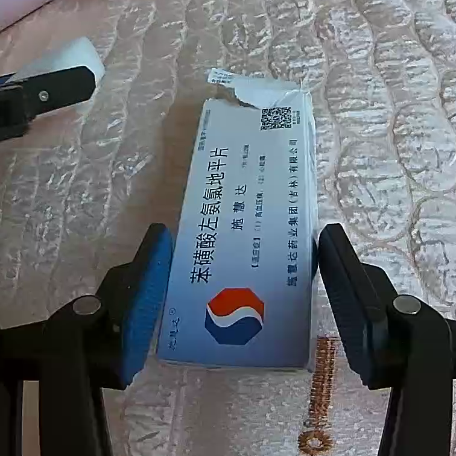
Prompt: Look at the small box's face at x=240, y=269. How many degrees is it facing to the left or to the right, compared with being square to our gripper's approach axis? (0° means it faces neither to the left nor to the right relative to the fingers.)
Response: to the left by 14°

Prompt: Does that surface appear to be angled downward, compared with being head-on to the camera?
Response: nope

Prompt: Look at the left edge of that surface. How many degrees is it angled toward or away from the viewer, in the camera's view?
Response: away from the viewer by 10°

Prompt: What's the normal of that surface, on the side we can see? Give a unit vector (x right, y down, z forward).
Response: (-0.20, -0.27, -0.94)

